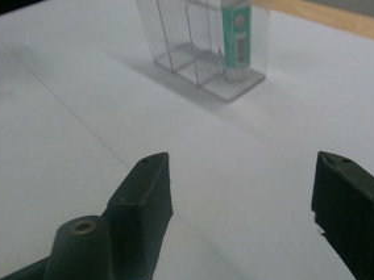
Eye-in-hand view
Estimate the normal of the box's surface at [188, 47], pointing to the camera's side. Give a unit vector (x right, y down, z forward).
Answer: [-0.72, 0.56, -0.40]
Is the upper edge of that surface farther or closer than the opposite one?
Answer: Closer
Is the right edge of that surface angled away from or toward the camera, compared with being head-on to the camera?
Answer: Toward
